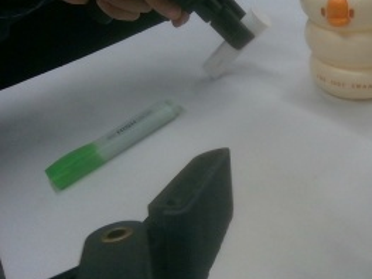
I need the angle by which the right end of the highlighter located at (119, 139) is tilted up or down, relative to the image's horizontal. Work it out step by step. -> Ends: right (178, 103); left (49, 181)
Result: 31° up
